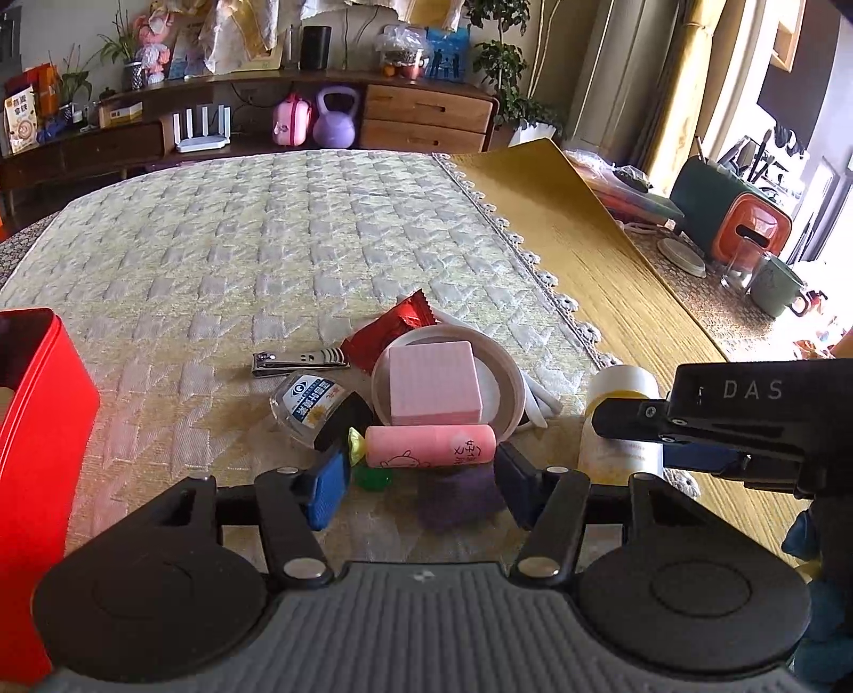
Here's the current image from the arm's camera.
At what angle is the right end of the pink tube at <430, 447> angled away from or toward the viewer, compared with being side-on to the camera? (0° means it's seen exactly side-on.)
away from the viewer by 4°
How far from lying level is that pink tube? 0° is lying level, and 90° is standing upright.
8°
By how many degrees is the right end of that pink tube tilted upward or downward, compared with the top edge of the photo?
upward by 3°
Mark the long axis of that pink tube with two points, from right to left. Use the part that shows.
<496, 443> and <364, 449>
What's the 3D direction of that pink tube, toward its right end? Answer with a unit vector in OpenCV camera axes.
x=1.00, y=-0.03, z=0.07
